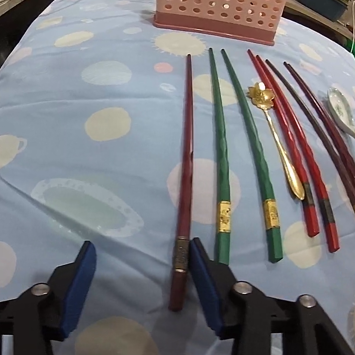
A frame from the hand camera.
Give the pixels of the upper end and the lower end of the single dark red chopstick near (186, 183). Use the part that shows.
(188, 54) and (174, 311)
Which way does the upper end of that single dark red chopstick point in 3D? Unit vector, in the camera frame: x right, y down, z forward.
x=0.07, y=-0.84, z=0.53
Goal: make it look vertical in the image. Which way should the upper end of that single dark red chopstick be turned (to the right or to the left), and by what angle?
Turn it left by 3°
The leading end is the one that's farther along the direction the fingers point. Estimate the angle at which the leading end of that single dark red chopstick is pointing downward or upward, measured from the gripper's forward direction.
Up by 45°
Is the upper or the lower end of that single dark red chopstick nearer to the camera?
Lower
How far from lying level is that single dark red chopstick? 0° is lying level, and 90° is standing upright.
1°
